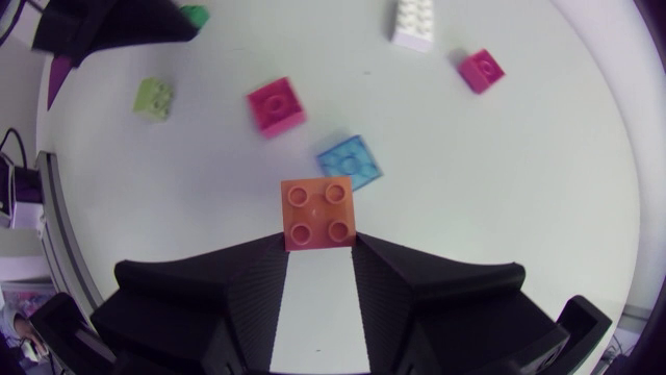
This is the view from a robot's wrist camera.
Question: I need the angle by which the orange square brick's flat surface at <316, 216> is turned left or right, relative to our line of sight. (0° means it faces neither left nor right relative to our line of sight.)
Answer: 0°

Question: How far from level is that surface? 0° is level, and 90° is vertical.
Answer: 3°

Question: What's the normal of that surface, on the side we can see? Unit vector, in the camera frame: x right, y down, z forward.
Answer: [0.06, -0.08, -1.00]

